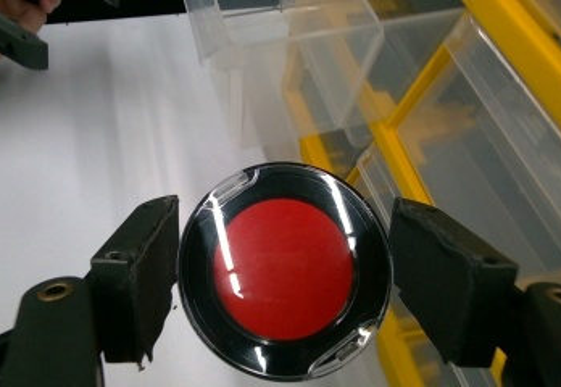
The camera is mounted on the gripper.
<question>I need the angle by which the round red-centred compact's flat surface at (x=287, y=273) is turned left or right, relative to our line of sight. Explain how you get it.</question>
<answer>Normal (right, down, forward): x=0.04, y=-0.27, z=-0.96
Result: Right by 3°</answer>
